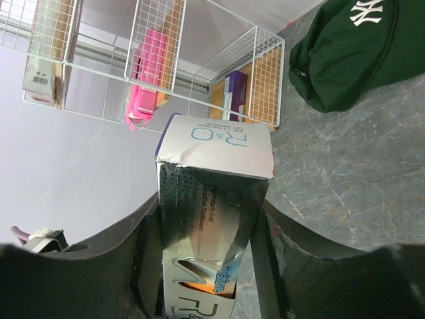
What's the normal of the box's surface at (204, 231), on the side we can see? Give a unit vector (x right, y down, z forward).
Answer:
[-0.11, 0.56, -0.82]
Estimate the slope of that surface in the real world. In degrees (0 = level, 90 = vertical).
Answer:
65 degrees
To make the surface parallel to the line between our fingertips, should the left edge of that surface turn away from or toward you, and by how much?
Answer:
Turn it 7 degrees toward me
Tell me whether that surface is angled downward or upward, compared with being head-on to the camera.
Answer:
Down
